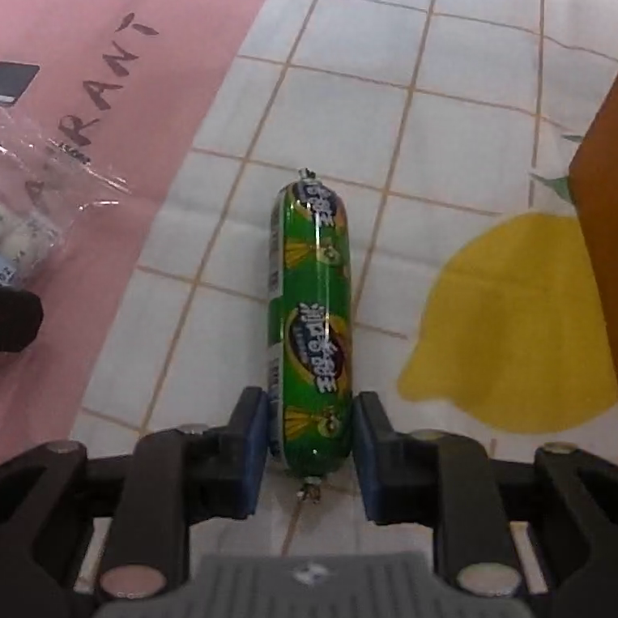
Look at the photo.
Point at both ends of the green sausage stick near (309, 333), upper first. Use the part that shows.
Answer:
(306, 168) and (313, 496)
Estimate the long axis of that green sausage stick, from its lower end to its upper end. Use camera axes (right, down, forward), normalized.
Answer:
x=-0.02, y=-0.94, z=0.35
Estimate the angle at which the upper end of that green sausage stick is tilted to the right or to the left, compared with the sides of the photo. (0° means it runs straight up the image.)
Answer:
1 degree left
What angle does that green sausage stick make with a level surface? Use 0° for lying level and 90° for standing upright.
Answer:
1 degree
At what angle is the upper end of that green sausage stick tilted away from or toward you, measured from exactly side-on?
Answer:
20 degrees away
